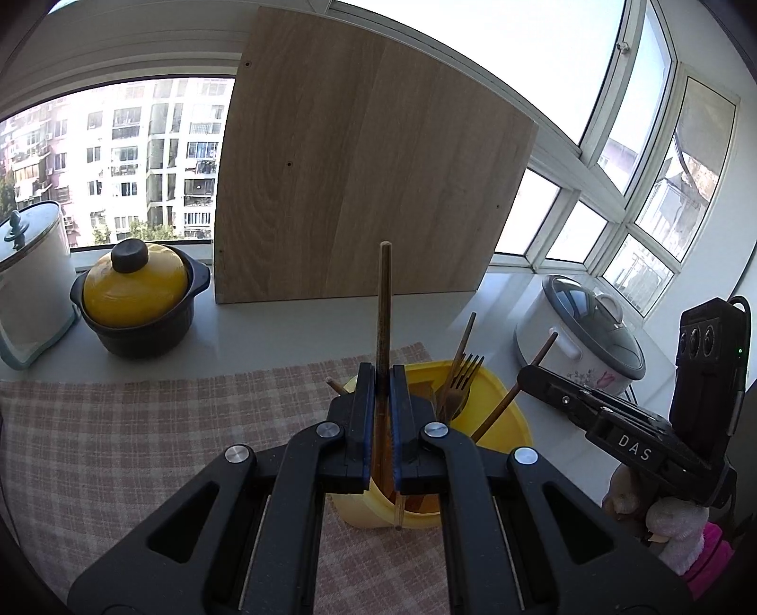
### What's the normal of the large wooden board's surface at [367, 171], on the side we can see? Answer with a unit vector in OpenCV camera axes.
x=0.45, y=0.57, z=-0.69

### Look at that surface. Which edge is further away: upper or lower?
lower

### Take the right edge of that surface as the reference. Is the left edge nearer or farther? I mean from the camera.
nearer

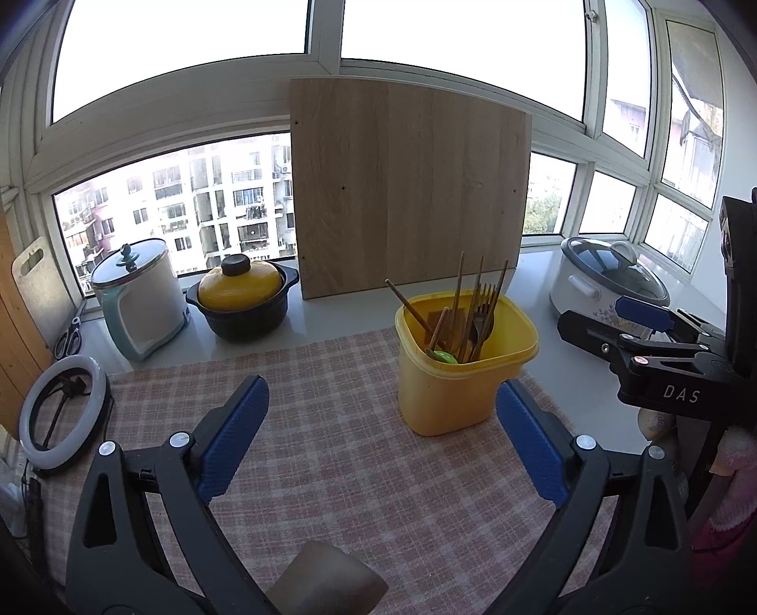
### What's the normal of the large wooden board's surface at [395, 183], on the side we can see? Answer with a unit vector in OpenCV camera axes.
x=0.35, y=0.46, z=-0.82

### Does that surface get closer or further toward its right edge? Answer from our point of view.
further

